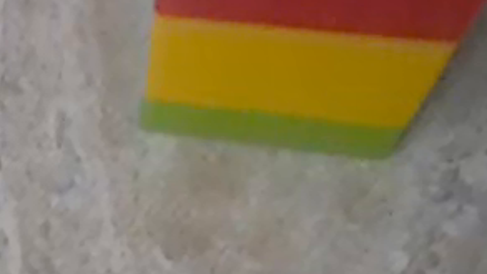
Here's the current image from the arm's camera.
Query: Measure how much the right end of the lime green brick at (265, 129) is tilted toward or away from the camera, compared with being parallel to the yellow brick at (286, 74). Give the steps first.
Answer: Ends: right (398, 146); left (141, 114)
Axis, left to right (right, down, forward): [0.97, 0.22, -0.01]
Other ends: right (437, 89); left (145, 60)
Other axis, left to right: [0.98, 0.21, 0.00]
Result: 1° toward
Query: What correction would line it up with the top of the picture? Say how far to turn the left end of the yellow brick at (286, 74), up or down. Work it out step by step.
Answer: Ends: left (145, 60); right (437, 89)
Result: turn it 6° down
